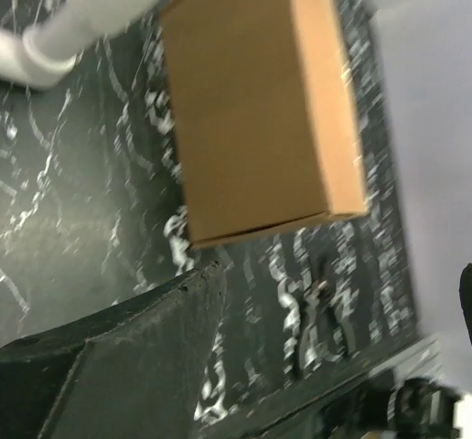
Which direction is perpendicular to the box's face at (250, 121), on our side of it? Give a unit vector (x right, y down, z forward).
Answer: (-0.75, 0.04, -0.66)
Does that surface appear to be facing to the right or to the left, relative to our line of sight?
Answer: To the left
